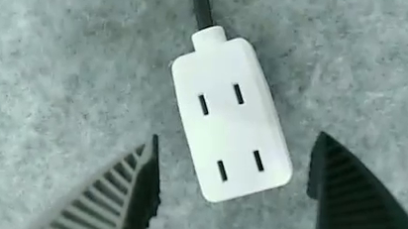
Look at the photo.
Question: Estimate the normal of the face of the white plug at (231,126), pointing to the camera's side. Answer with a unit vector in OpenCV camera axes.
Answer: [-0.24, 0.03, -0.97]

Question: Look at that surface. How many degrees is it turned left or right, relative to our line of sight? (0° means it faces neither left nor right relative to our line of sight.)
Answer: 10° left

